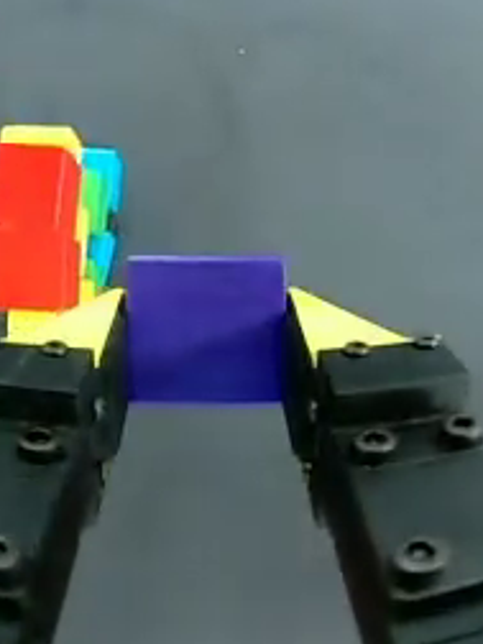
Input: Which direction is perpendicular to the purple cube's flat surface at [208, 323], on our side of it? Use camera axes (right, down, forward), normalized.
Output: [0.09, 0.09, -0.99]
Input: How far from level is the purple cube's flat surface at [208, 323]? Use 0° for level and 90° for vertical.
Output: 3°
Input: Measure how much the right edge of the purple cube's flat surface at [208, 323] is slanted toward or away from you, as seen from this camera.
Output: 2° away
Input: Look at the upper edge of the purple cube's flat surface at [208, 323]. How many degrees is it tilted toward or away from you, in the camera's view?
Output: 5° toward
